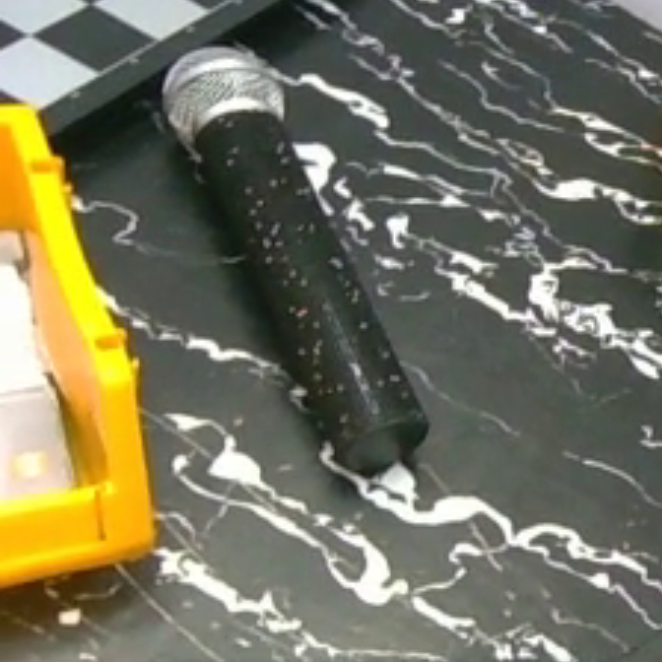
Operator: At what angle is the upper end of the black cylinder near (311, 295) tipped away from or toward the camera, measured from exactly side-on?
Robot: 34 degrees away
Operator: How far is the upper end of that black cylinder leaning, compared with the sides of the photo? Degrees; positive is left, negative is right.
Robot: 24
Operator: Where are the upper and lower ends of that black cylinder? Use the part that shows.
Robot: (230, 112) and (387, 467)
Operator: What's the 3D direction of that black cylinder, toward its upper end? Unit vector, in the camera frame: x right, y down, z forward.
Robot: (-0.32, -0.79, 0.52)
